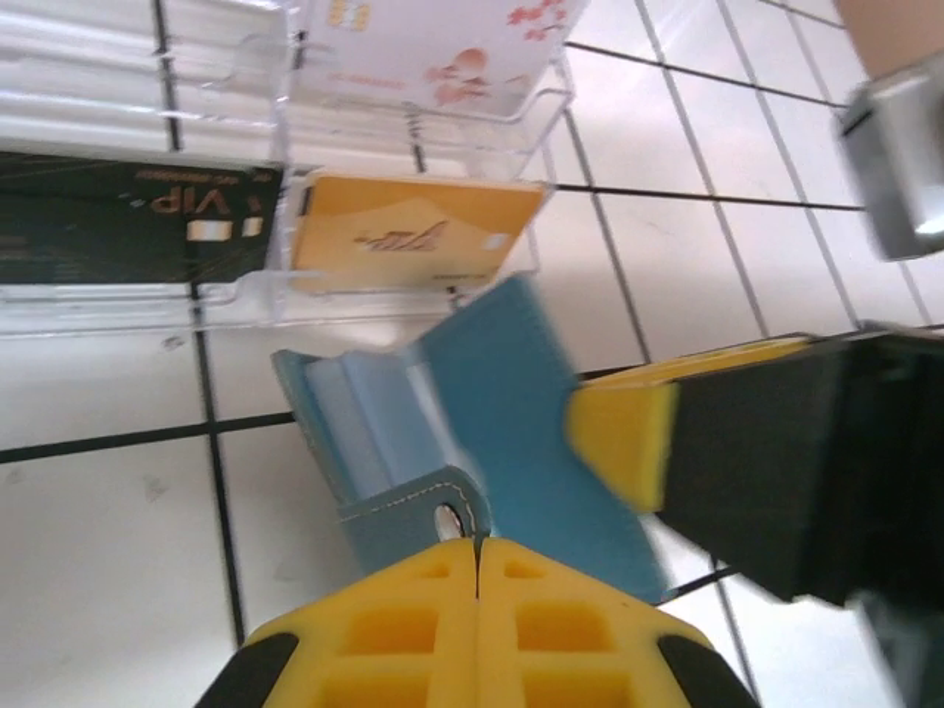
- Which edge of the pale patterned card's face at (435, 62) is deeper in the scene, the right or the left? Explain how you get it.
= Normal (right, down, forward): (0.31, 0.86, -0.41)
Result: right
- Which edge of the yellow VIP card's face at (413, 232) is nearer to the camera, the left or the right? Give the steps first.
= Normal (right, down, forward): (0.34, 0.83, -0.45)
Result: left
